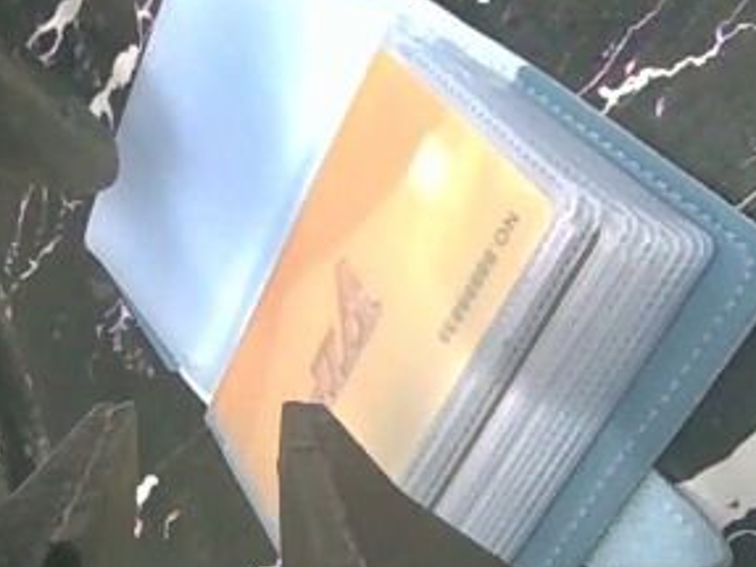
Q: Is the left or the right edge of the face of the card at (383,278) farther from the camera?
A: left
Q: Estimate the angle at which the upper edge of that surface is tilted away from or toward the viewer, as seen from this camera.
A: 6° away
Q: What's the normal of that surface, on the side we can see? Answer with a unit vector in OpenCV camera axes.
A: x=-0.77, y=-0.06, z=-0.63
